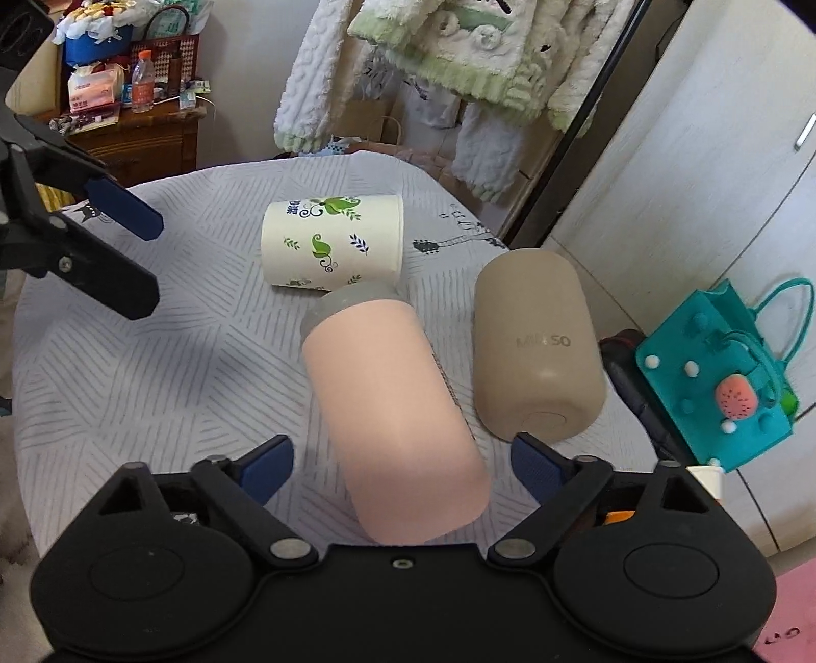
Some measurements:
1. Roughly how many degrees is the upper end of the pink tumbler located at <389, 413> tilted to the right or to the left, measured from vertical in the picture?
18° left
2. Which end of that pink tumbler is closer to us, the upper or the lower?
lower
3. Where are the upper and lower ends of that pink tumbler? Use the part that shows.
<348, 285> and <432, 539>
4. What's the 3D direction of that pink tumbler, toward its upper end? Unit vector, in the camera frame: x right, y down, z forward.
(-0.32, -0.86, 0.39)
